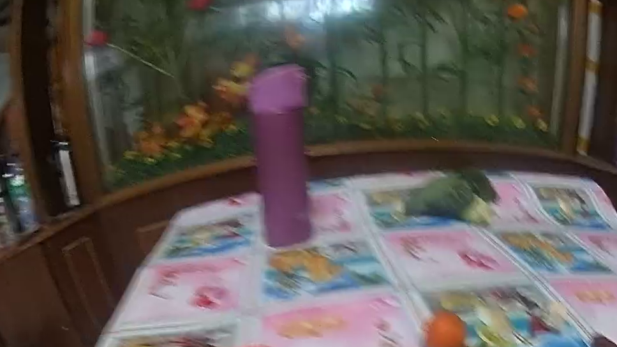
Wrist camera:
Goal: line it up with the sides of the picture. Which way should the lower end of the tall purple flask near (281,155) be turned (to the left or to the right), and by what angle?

Turn it 4 degrees to the left.

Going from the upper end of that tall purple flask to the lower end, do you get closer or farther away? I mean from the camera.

Farther away.

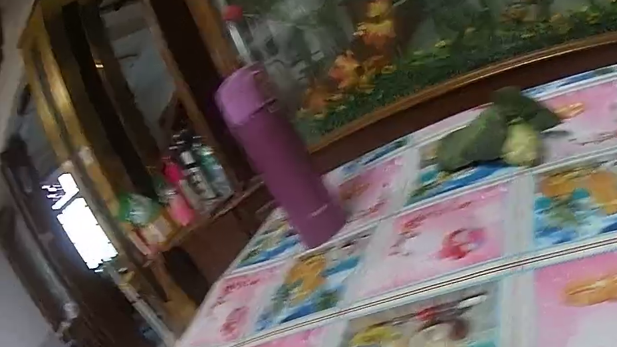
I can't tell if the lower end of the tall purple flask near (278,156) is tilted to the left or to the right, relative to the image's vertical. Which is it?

To the right.

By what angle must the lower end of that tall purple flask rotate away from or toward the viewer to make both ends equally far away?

Turn it 8 degrees toward the viewer.

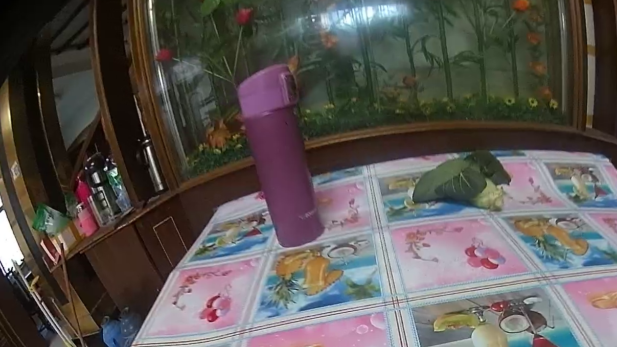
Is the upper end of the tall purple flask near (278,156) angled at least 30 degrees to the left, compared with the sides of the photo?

No.

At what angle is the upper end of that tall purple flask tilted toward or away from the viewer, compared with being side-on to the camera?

12 degrees toward the viewer.

